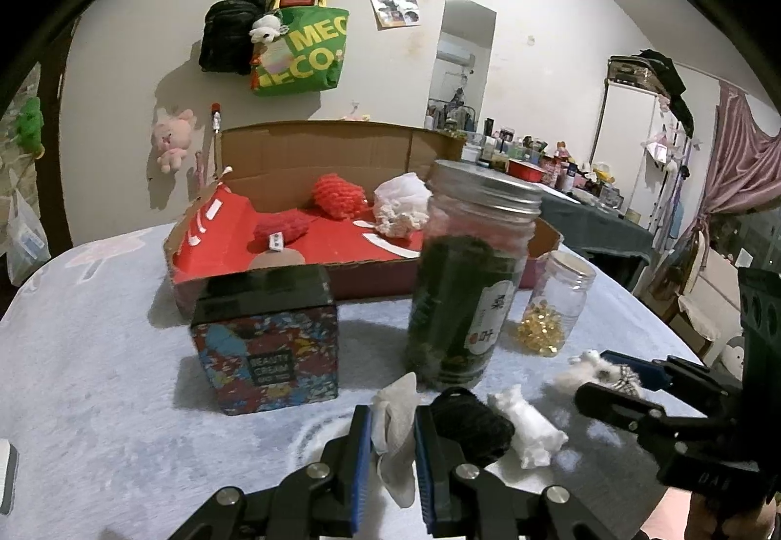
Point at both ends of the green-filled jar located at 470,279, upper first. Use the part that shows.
497,170 and 437,388
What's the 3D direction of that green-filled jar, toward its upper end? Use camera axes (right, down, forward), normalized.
x=0.12, y=-0.90, z=-0.41
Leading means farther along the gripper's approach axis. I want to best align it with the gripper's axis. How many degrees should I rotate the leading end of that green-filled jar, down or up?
Turn it up by 67 deg.
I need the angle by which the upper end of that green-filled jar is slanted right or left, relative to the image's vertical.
Right by 16 deg.
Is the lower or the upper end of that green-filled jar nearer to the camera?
The upper end.
